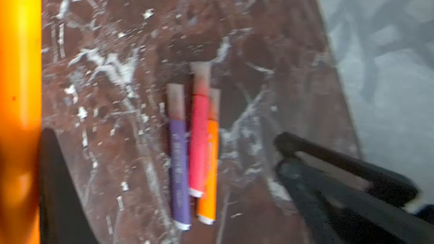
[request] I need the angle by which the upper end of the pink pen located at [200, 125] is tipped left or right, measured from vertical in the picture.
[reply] Right by 3°
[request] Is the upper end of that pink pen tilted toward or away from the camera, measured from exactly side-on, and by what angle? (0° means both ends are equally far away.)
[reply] Away from the camera by 6°
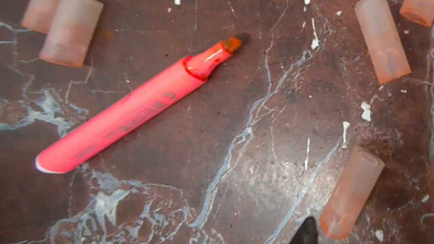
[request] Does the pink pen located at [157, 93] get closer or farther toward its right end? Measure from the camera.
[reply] Closer
